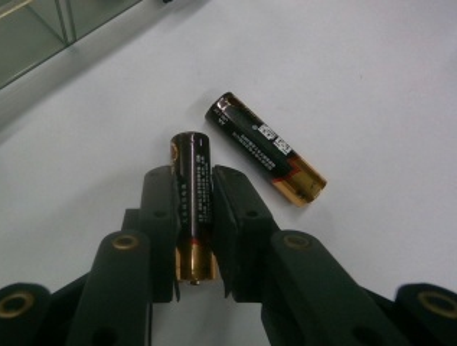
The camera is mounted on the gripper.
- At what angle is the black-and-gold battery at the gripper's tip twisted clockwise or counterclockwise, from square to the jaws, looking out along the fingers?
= counterclockwise by 1°
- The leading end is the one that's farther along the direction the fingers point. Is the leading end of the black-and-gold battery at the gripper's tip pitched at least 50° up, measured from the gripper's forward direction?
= yes
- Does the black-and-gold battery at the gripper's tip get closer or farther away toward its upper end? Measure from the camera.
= farther away
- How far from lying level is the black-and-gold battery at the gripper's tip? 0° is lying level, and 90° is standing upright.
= 3°
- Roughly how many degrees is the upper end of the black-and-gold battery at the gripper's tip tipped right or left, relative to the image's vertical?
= left by 2°
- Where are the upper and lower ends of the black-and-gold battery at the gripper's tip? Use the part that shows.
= (190, 132) and (196, 283)
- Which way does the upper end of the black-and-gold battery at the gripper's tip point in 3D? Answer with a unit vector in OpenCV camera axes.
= x=-0.07, y=-0.97, z=0.23
